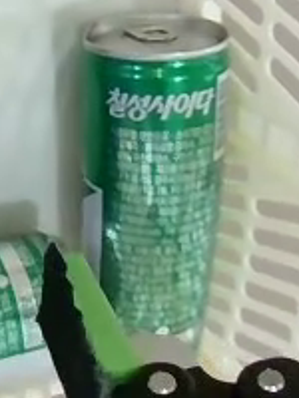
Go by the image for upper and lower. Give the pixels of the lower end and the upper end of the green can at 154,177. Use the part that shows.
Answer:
150,340 and 147,14
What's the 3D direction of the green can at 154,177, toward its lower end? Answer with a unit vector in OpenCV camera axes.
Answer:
(0.01, 0.88, 0.48)
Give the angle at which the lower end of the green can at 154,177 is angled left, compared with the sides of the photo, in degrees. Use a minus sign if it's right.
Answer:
0
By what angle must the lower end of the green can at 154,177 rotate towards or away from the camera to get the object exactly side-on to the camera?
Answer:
turn it towards the camera by 29°
